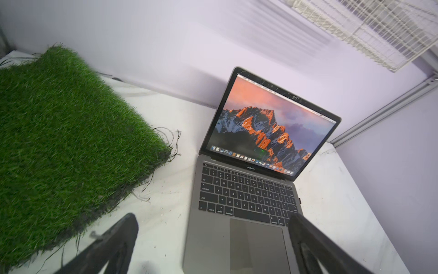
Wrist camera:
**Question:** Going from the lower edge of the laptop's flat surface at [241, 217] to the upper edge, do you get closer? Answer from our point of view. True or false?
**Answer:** False

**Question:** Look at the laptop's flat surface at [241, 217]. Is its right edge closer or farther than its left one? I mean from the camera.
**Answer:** Farther

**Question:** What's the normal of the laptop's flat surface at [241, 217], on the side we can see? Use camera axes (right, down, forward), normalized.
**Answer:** x=0.41, y=-0.57, z=-0.71

